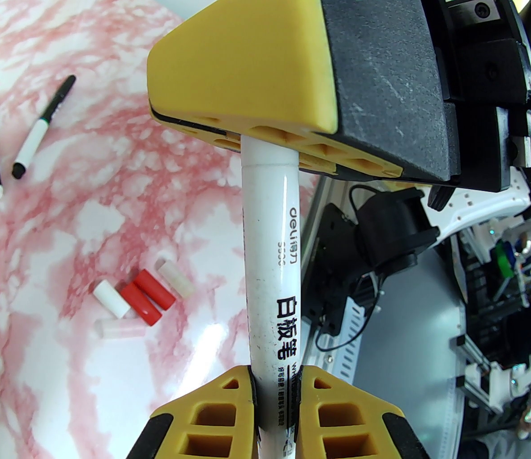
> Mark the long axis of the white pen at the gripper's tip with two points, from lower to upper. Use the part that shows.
(277, 458) and (268, 135)
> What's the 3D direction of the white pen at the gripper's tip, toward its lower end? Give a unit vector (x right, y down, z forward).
(0.03, 1.00, 0.09)
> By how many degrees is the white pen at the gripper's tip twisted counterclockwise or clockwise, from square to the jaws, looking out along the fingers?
counterclockwise by 2°
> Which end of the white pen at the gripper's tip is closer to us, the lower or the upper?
the upper end
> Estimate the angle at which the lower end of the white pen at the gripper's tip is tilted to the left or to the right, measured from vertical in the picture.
to the right by 2°
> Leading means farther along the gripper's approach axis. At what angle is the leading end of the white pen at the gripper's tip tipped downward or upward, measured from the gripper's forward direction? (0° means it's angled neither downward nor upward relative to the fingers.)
upward by 68°
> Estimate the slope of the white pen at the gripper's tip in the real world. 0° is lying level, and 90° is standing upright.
27°
